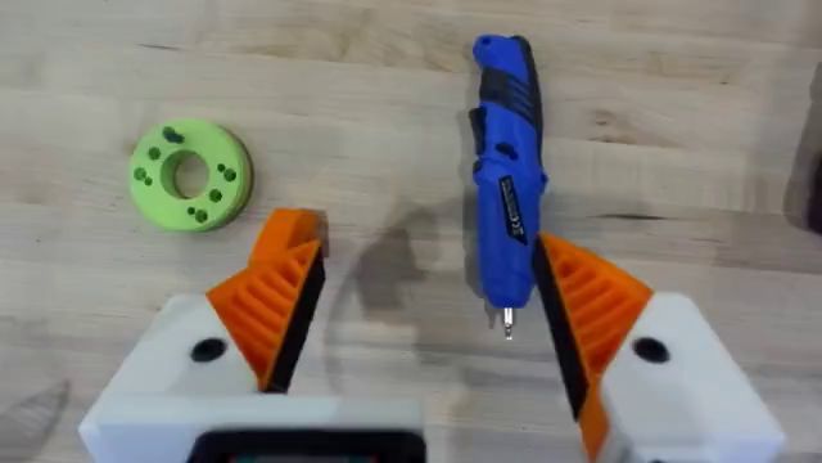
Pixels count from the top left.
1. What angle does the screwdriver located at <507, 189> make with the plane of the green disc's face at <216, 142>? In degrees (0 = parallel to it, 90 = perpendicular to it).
3 deg.
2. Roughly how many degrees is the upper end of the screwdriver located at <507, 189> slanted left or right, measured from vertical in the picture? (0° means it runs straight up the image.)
0 deg.
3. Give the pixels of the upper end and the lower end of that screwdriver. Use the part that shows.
<507, 33> and <507, 338>
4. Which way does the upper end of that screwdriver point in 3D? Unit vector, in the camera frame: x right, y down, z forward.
[0.02, -1.00, 0.07]
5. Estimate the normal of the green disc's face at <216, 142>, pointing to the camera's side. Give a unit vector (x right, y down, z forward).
[-0.02, -0.01, -1.00]
